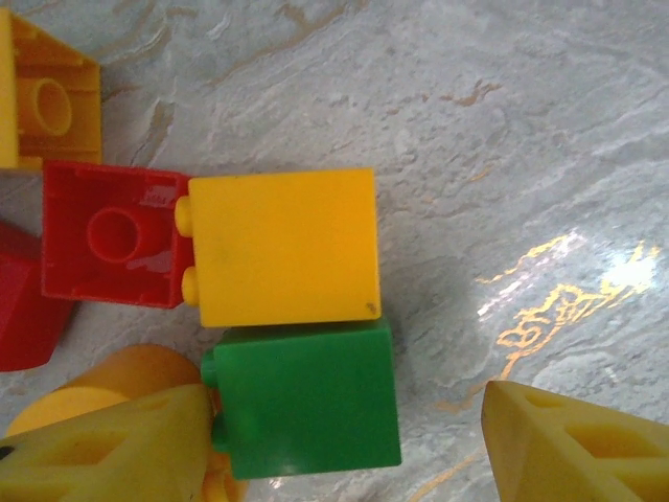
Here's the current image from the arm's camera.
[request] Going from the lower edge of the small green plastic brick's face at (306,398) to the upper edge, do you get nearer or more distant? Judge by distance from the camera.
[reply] nearer
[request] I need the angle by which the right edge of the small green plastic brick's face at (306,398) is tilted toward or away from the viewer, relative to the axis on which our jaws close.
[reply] 0 degrees
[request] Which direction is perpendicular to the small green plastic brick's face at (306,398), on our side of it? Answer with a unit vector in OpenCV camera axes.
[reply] x=-0.03, y=0.12, z=-0.99
